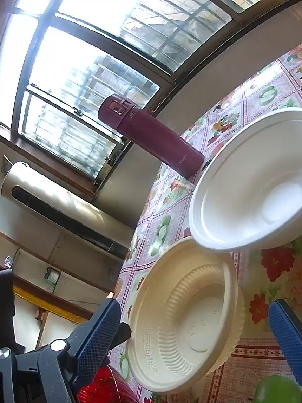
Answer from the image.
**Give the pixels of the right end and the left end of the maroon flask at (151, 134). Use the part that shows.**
(198, 169) and (102, 103)

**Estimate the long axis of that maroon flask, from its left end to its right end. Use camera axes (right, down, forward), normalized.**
[0.82, 0.51, 0.27]

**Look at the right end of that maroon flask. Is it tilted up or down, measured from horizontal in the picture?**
down

